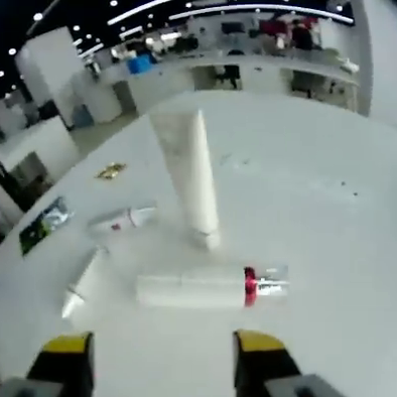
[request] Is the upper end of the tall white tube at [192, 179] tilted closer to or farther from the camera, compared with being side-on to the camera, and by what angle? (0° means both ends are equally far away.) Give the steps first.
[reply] Ends: upper [173, 109]; lower [208, 249]
Axis, lower to upper (right, down, forward): [-0.17, -0.76, -0.62]
Result: 38° closer to the camera
